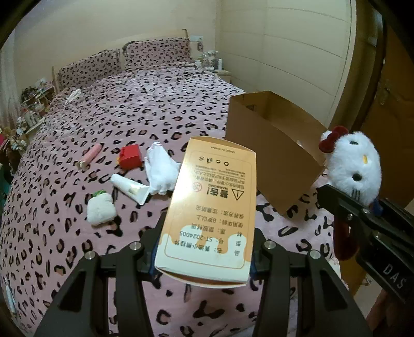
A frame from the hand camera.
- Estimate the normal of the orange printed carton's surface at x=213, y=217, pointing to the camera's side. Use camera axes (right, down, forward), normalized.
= x=0.12, y=-0.54, z=-0.84
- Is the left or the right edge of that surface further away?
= Right
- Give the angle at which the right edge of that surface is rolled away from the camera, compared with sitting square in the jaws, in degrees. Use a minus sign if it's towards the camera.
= 5
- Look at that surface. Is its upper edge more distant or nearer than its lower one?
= More distant
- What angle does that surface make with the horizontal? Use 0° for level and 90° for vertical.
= 10°
